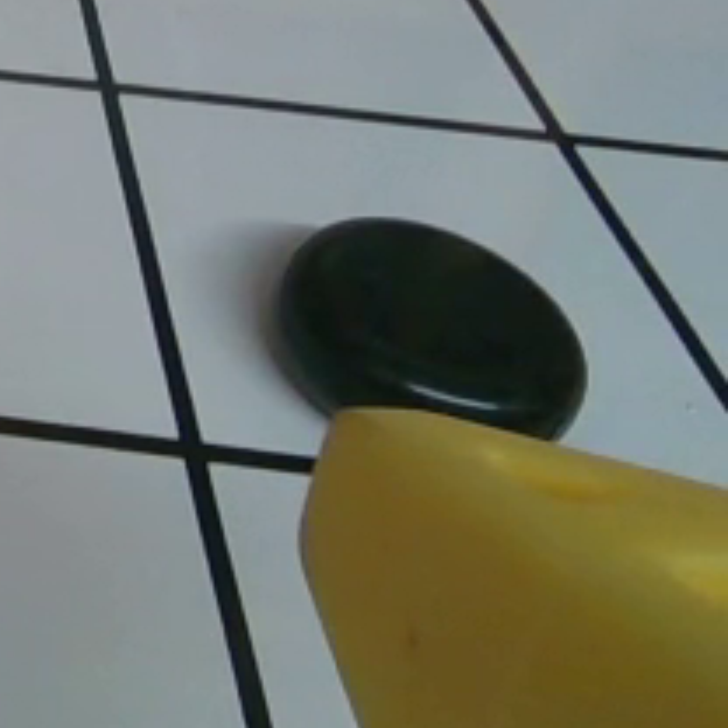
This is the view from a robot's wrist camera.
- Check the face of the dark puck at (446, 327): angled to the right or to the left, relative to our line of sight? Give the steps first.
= Normal (right, down, forward): x=0.37, y=-0.62, z=-0.69
Result: right
